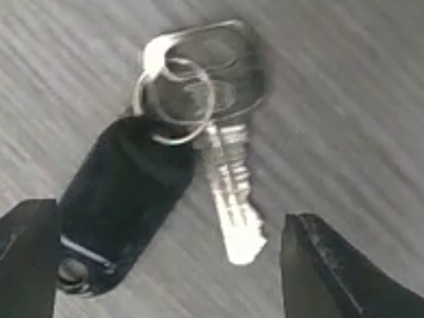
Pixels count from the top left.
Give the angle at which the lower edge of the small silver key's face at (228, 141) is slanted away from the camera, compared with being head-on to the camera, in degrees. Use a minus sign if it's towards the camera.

16

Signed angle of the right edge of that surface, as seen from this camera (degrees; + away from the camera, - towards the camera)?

-6

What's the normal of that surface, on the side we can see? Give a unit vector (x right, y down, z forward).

[-0.12, 0.30, -0.95]

